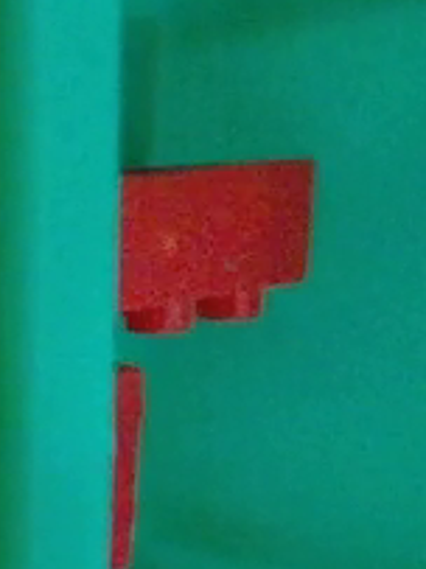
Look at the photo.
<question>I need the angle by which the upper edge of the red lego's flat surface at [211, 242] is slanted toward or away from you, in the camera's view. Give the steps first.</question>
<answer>Normal (right, down, forward): x=0.81, y=0.08, z=-0.59
Result: toward me by 5 degrees</answer>
